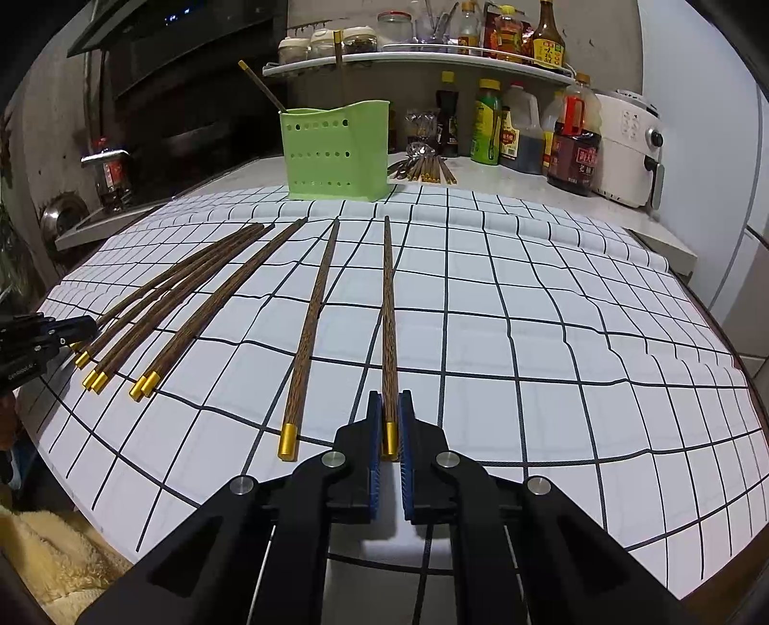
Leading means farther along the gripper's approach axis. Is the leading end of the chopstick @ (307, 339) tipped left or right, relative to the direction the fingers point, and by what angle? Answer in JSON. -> {"direction": "left", "degrees": 3}
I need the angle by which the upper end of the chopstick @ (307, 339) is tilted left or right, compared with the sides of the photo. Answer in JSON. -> {"direction": "right", "degrees": 12}
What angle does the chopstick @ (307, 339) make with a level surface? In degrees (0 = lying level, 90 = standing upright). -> 1 degree
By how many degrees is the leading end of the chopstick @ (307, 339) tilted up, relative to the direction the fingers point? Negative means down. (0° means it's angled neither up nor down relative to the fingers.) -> 26
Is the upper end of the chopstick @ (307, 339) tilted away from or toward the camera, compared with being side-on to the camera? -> away
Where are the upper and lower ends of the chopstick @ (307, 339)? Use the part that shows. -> (338, 219) and (285, 461)
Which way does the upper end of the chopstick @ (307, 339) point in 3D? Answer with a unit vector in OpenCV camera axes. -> x=-0.04, y=-0.61, z=0.79
